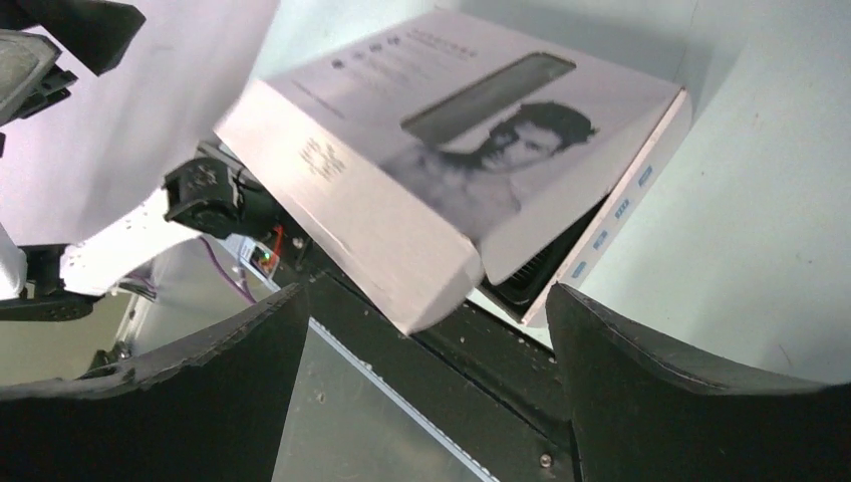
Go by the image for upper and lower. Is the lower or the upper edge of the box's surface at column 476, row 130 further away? upper
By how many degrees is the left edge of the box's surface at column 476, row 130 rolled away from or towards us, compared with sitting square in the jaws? away by 4 deg
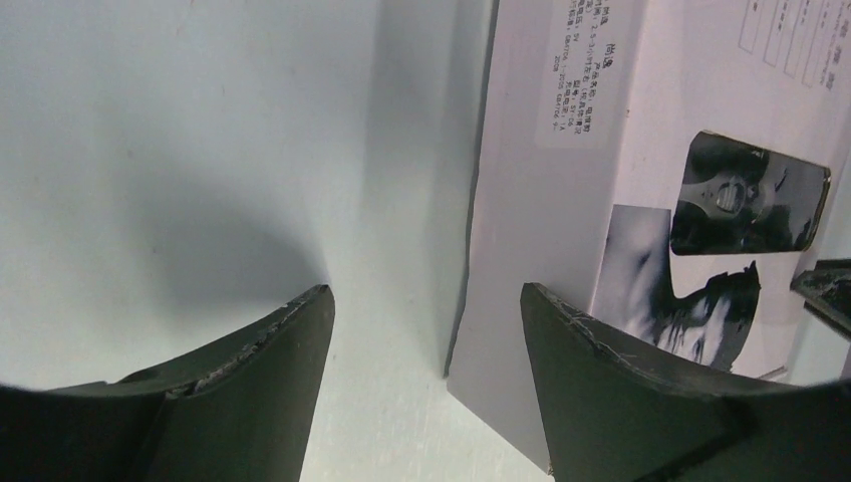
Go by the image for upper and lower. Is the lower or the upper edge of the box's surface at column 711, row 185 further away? lower
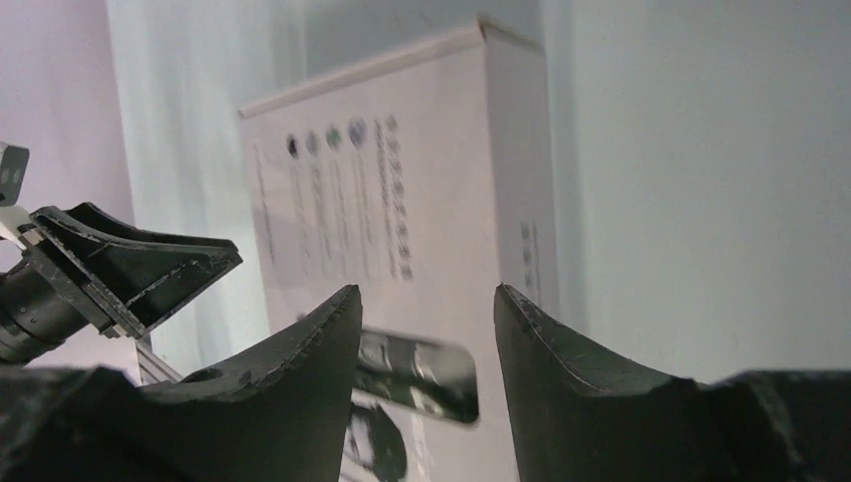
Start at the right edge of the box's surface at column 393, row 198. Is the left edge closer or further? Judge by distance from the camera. further
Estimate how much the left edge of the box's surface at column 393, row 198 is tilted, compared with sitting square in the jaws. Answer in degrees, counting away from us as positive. 38
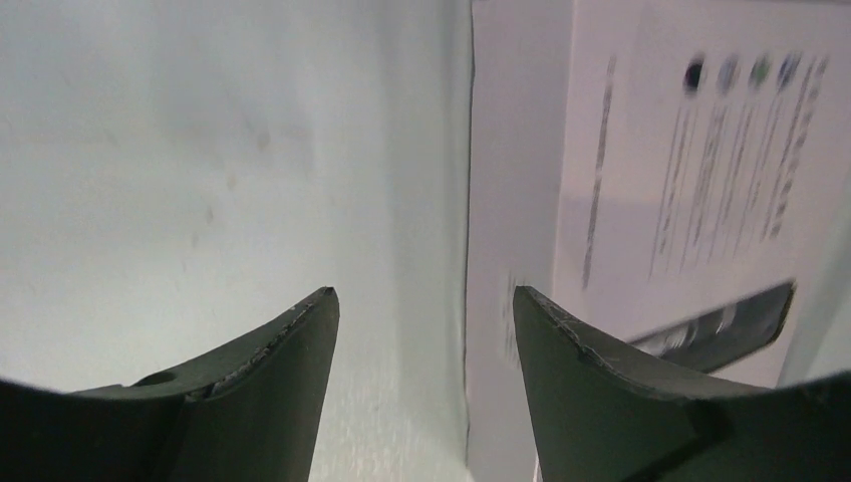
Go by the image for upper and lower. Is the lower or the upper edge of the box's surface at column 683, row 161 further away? lower
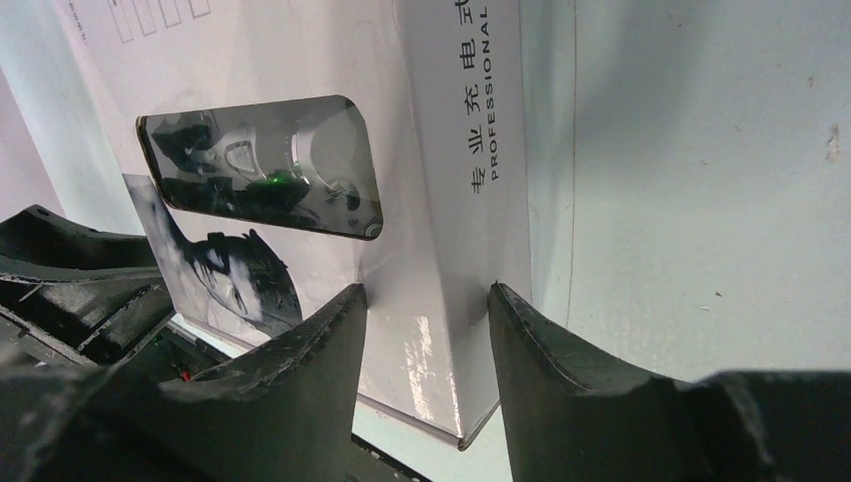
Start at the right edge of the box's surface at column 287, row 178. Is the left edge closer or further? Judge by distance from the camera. further
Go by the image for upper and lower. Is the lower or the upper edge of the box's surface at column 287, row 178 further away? lower
